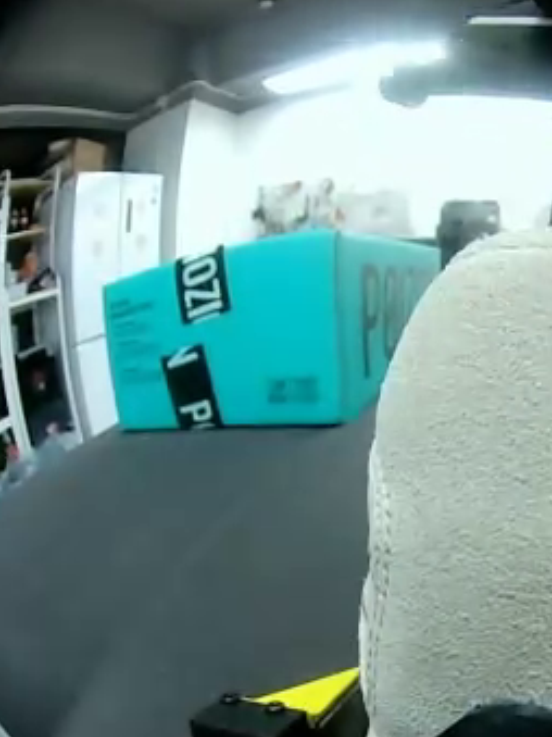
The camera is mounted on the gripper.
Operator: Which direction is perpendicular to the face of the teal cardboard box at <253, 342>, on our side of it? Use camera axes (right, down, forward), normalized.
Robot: x=-0.48, y=0.23, z=-0.85
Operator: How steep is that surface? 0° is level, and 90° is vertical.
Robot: 88°
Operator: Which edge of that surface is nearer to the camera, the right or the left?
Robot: the right edge
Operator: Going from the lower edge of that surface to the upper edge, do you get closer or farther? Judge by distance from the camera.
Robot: closer
